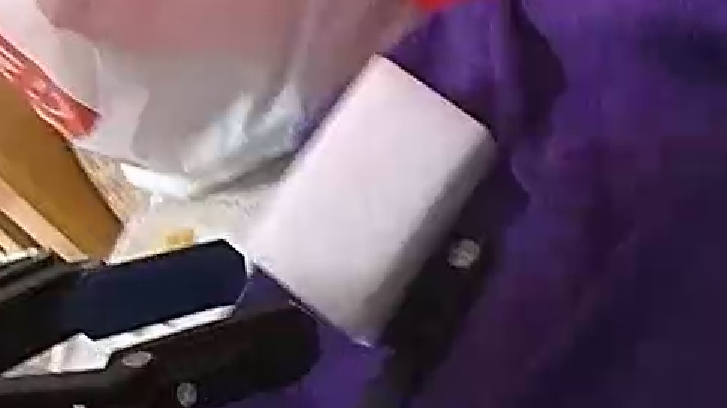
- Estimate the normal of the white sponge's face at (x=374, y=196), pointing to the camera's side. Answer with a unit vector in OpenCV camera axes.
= x=-0.21, y=-0.28, z=-0.94
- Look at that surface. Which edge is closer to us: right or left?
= Right
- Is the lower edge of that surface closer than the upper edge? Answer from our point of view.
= Yep
